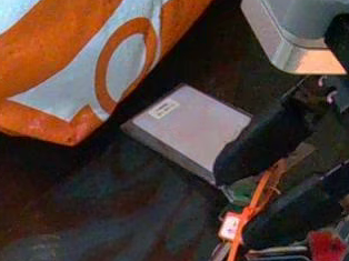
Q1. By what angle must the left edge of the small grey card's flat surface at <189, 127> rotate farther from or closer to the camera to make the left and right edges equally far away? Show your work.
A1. Normal (right, down, forward): (-0.06, -0.75, -0.66)
Result: turn it 3° closer to the camera

